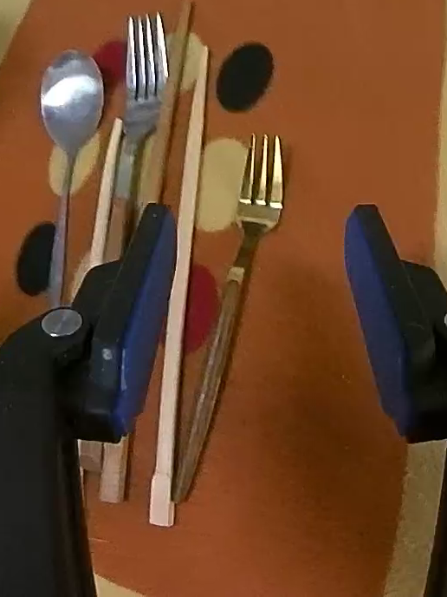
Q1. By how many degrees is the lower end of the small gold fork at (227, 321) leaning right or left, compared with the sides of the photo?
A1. 15 degrees left.

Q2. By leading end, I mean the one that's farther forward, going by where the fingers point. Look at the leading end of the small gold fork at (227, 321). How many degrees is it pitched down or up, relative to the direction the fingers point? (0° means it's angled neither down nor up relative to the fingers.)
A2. 44 degrees up.

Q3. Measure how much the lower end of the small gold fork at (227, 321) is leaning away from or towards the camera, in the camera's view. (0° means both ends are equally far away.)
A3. 6 degrees towards the camera.

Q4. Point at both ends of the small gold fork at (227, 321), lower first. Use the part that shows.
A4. (176, 502) and (276, 136)

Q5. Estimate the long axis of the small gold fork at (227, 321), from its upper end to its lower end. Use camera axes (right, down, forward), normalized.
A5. [-0.26, 0.96, -0.14]

